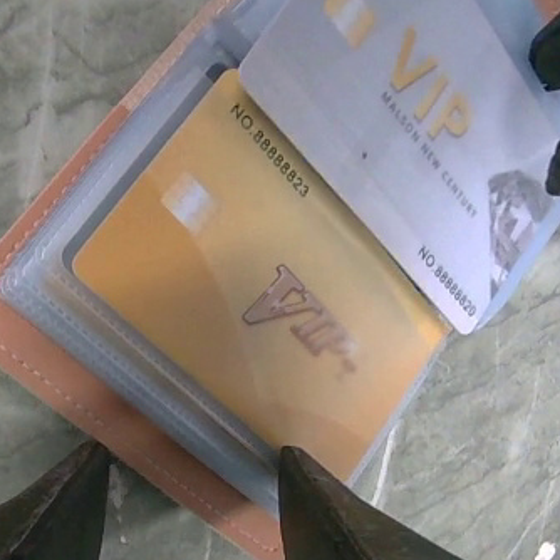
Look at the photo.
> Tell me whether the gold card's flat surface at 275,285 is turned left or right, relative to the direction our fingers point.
Right
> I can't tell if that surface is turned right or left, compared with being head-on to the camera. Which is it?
Right
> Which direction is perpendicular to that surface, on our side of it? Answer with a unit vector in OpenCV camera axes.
[0.47, 0.07, -0.88]
